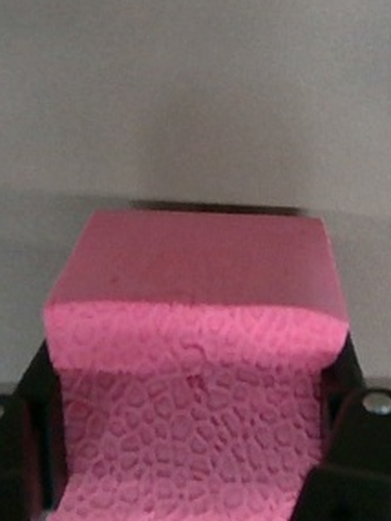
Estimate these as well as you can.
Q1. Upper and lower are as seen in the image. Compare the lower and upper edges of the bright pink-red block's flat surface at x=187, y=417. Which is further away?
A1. the lower edge

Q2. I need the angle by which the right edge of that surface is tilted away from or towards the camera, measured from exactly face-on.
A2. 0 degrees

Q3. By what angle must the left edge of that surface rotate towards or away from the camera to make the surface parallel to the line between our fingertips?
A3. turn it 4 degrees away from the camera

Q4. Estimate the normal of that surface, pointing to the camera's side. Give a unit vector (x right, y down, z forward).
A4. [0.01, 0.21, -0.98]

